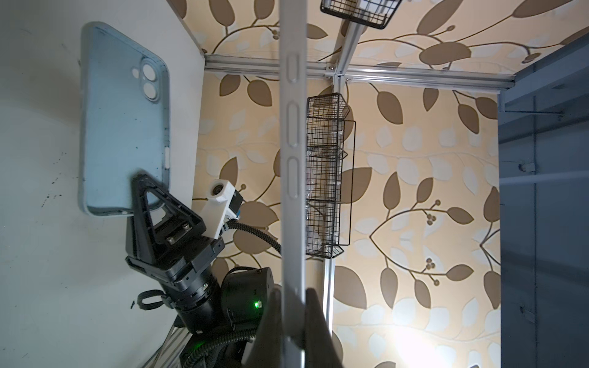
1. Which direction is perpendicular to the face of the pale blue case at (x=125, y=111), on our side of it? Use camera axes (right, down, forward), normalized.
x=0.96, y=0.10, z=-0.27
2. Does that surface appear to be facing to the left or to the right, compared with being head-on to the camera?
to the right
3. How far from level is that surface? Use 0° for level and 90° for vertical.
15 deg
